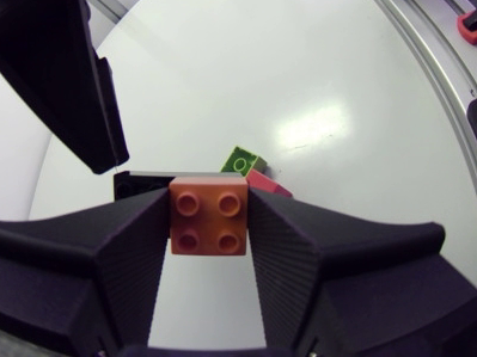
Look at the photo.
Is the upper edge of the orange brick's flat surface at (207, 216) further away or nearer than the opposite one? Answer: nearer
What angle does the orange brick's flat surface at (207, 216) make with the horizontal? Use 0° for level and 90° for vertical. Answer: 44 degrees
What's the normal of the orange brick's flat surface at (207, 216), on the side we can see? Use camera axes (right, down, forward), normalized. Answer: x=0.04, y=0.17, z=-0.99
